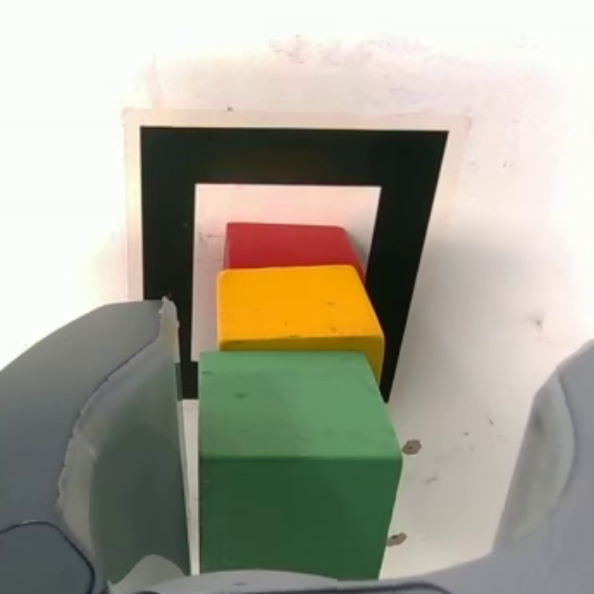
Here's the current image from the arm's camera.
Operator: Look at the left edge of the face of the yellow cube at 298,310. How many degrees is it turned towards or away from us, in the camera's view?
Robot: 4 deg towards
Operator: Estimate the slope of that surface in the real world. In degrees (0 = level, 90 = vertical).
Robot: 89 deg
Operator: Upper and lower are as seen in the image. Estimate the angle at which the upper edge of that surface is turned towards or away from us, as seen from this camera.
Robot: 61 deg away
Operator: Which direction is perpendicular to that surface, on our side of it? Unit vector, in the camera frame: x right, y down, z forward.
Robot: (0.03, -0.88, -0.47)
